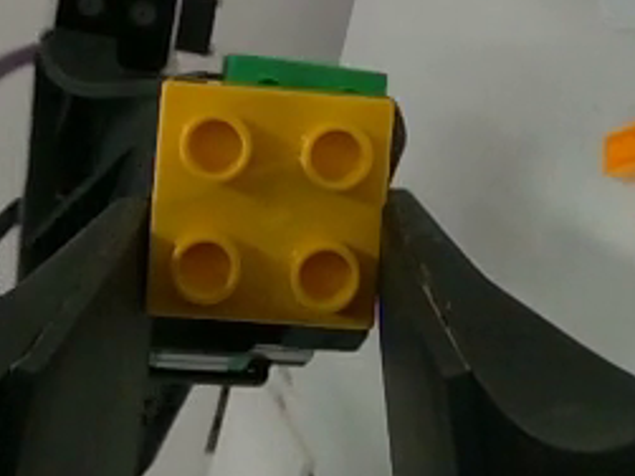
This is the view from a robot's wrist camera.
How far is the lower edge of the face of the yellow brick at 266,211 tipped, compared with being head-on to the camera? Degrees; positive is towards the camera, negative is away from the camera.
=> -6
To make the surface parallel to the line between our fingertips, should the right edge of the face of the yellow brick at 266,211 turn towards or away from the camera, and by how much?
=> Turn it towards the camera by 2°
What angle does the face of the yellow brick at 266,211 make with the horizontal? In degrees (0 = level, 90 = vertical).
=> 76°
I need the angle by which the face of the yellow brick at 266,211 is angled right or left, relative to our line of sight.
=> 0°
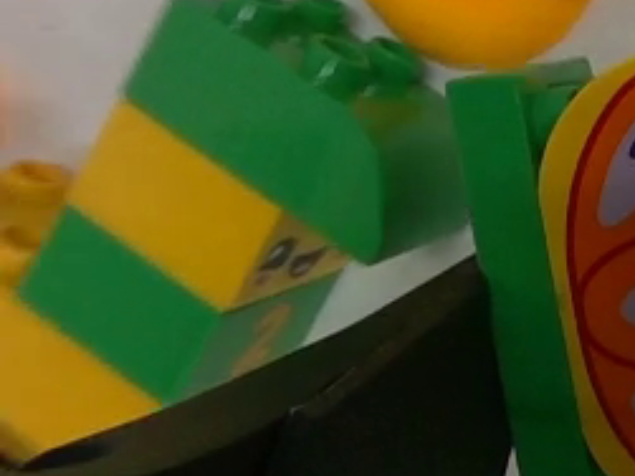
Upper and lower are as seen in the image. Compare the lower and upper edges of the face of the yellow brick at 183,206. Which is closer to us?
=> Upper
